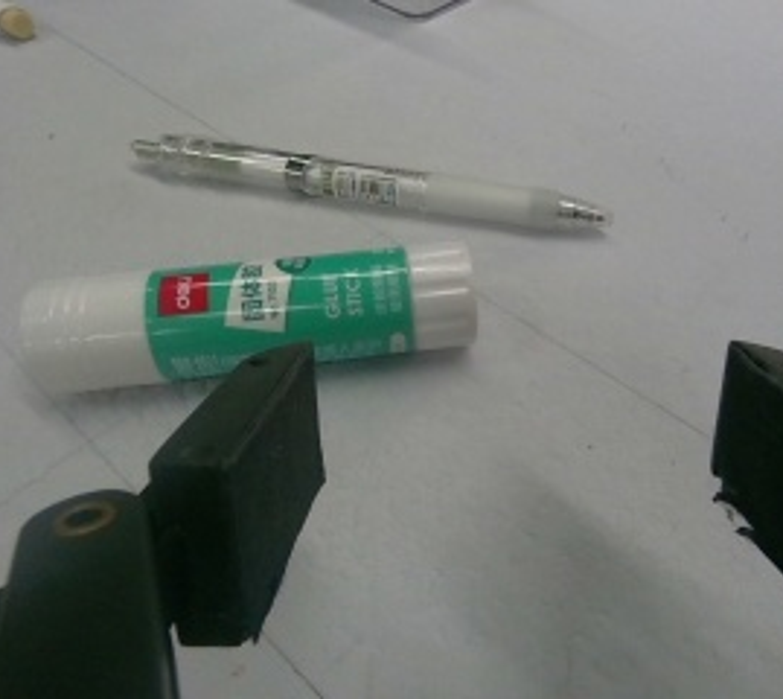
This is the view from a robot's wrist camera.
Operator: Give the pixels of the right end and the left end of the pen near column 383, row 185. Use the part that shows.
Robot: column 609, row 220 and column 132, row 147
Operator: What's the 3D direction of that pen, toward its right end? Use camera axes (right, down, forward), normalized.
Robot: x=0.96, y=0.18, z=-0.20
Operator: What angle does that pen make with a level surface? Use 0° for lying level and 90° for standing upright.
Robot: 1°
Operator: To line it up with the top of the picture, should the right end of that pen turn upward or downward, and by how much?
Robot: Turn it 9° upward
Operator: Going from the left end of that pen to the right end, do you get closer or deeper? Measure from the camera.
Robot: Closer
